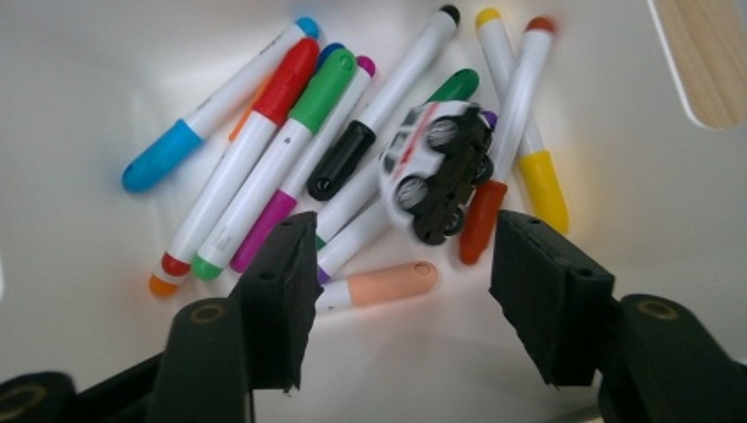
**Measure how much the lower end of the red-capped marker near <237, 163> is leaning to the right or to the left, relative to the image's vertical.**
Left by 32 degrees.

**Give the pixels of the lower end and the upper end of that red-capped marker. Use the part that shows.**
<156, 293> and <314, 40>

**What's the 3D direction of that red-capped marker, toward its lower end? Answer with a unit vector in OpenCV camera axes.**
(-0.52, 0.85, -0.03)

